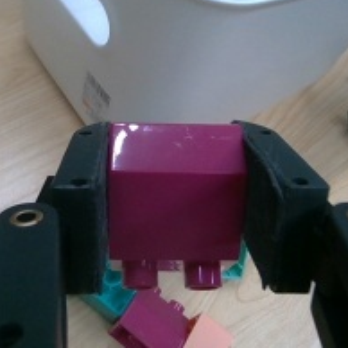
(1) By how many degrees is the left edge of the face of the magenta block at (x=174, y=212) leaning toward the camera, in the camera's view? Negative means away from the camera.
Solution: 4
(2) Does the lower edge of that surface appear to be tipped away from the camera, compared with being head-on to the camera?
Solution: Yes.
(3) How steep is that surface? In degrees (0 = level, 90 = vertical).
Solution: 53 degrees.
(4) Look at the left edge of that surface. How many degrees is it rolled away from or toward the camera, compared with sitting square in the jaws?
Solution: 2 degrees away.
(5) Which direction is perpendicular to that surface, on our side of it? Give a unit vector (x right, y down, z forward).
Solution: [0.06, 0.37, -0.93]
